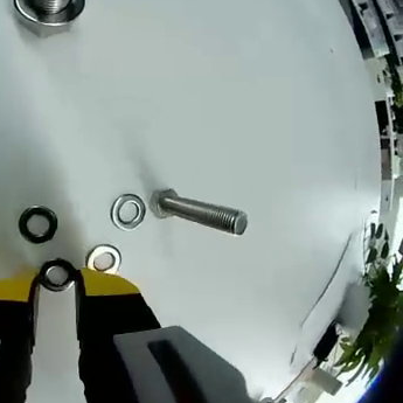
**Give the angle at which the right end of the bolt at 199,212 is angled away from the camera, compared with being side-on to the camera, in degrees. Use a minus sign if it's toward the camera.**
-53

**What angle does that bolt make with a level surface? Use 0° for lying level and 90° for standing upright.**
89°

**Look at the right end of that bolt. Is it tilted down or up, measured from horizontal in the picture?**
down

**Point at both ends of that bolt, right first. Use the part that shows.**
247,224 and 151,199

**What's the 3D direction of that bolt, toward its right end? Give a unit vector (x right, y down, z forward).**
(0.63, 0.13, -0.77)

